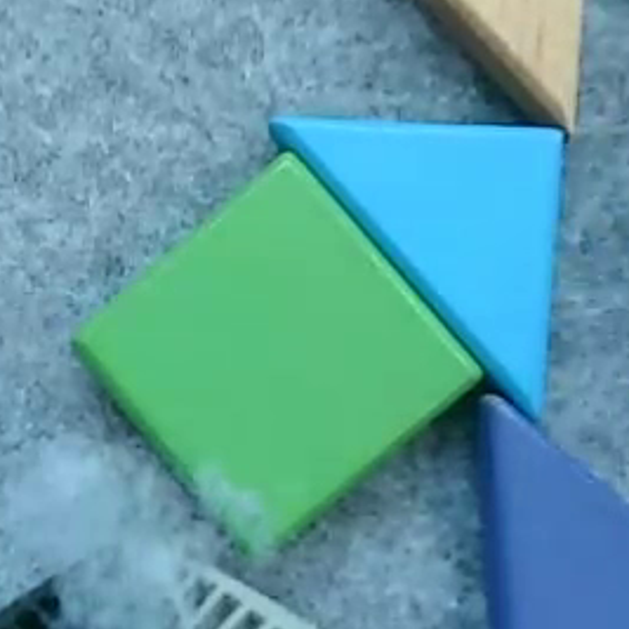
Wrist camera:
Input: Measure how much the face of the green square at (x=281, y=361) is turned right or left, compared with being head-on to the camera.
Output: 0°.
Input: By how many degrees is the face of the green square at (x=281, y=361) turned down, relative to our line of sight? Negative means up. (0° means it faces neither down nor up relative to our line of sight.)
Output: -8
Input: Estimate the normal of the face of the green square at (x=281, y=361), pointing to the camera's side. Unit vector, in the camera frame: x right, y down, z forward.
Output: (0.03, -0.18, -0.98)
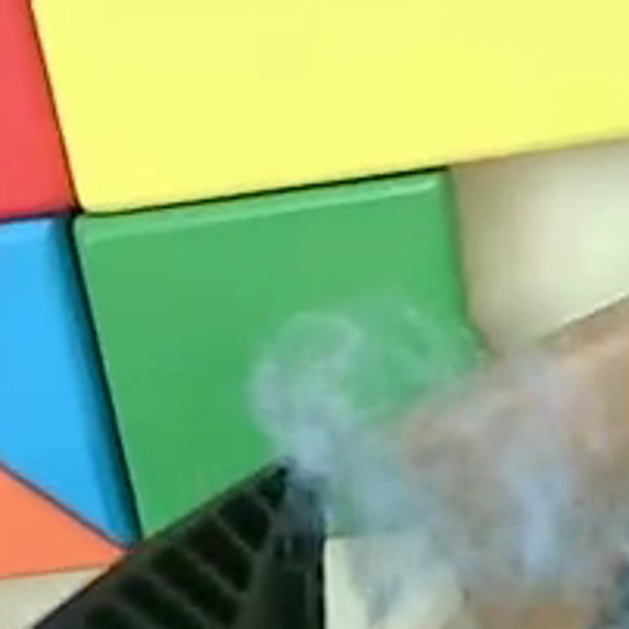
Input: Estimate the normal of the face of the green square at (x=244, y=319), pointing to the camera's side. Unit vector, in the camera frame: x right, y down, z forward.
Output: (-0.16, 0.33, -0.93)
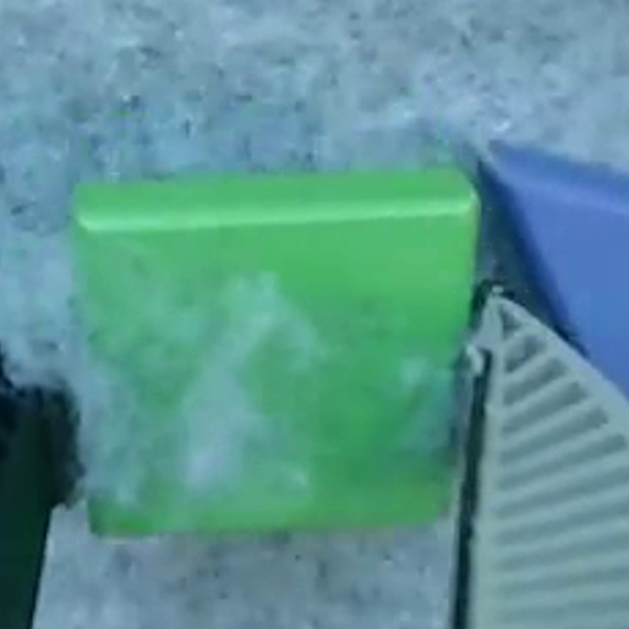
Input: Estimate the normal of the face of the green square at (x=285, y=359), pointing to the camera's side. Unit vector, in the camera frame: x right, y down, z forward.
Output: (0.12, 0.47, -0.87)
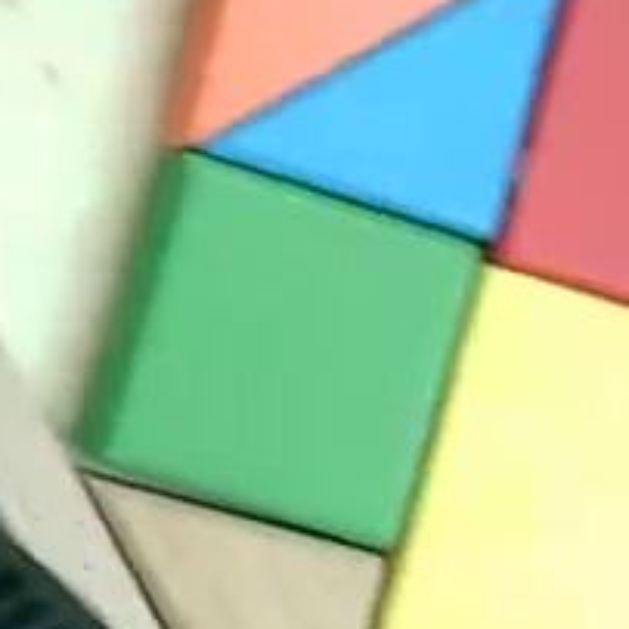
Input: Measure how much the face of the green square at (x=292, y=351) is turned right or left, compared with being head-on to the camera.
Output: Right by 25°.
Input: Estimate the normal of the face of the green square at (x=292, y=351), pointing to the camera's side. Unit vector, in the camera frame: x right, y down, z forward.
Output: (0.43, 0.09, -0.90)
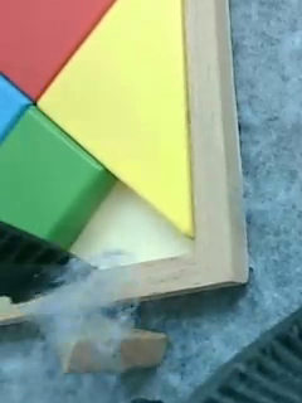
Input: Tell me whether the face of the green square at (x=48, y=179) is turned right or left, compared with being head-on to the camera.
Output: Left.
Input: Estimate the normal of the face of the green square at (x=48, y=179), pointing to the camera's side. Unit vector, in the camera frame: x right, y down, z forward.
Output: (-0.59, -0.17, -0.79)
